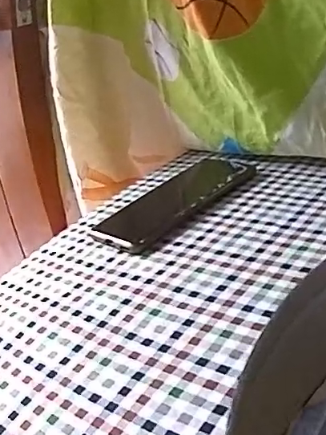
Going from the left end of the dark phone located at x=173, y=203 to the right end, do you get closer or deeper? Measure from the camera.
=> Deeper
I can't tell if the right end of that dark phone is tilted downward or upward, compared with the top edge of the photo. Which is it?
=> Up
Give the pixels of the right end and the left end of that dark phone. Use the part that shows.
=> x=249, y=158 and x=100, y=250
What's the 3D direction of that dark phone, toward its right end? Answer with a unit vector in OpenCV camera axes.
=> x=0.76, y=-0.44, z=0.48
